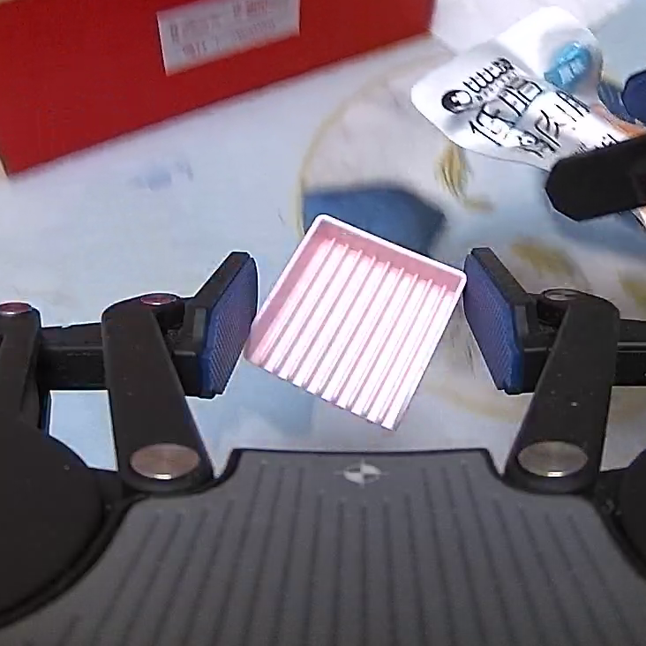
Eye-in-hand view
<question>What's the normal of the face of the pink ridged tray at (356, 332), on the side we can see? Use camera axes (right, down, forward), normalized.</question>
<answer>(-0.05, -0.31, -0.95)</answer>
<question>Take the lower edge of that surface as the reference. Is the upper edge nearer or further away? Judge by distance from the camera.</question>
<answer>Further away.</answer>
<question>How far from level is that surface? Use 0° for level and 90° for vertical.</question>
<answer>11 degrees.</answer>
